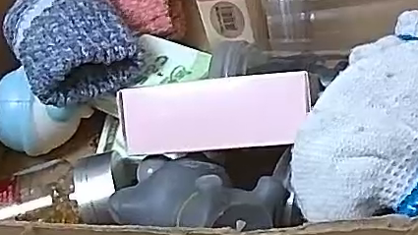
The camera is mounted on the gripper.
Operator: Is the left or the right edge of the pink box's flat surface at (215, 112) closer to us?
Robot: right
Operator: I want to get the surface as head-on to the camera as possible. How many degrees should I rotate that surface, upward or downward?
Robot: turn it 4° down
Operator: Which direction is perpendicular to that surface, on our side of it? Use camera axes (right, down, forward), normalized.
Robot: x=-0.30, y=-0.06, z=-0.95
